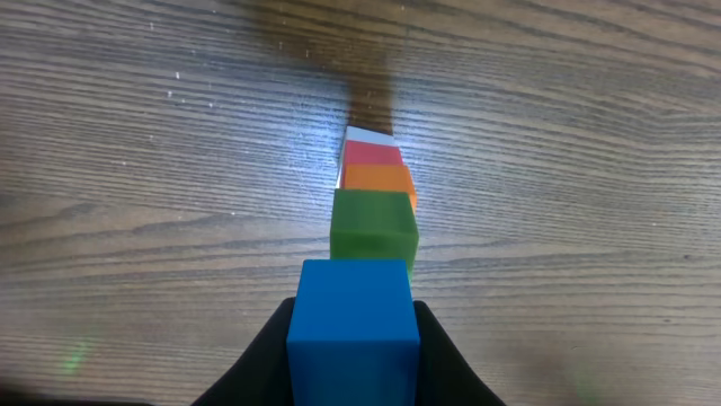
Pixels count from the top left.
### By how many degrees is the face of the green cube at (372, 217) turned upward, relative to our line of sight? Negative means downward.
56

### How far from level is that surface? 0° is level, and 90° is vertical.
87 degrees

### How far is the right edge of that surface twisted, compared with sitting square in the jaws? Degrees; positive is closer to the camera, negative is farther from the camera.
-1

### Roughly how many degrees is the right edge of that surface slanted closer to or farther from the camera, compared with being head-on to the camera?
farther by 6 degrees

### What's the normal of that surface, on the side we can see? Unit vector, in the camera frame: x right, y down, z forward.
(0.04, -0.85, -0.53)

